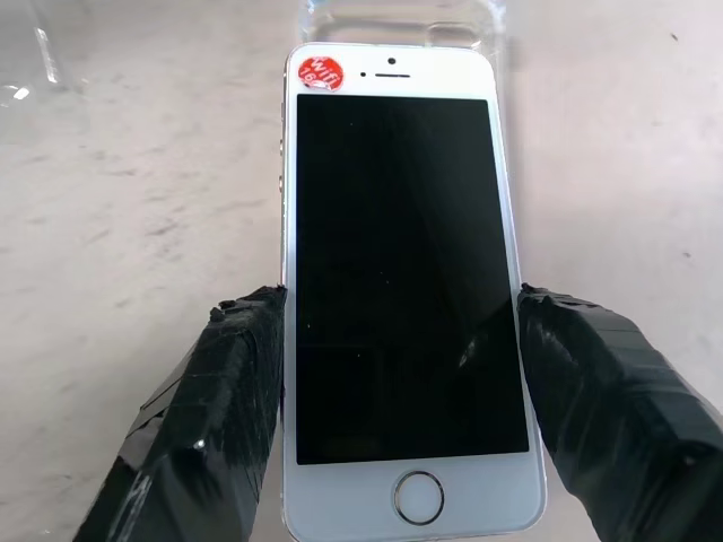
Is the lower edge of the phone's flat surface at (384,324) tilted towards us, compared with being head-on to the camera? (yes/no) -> Yes
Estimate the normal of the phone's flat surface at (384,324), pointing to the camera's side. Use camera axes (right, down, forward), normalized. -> x=0.04, y=-0.29, z=-0.96
